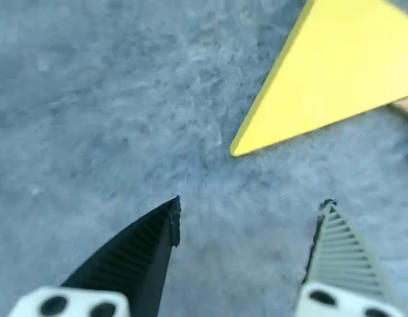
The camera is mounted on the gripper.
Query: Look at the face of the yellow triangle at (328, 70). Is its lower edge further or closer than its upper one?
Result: further
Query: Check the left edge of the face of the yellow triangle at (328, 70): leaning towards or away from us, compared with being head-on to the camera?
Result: towards
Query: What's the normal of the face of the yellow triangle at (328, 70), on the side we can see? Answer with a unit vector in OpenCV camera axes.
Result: [0.07, 0.44, -0.89]
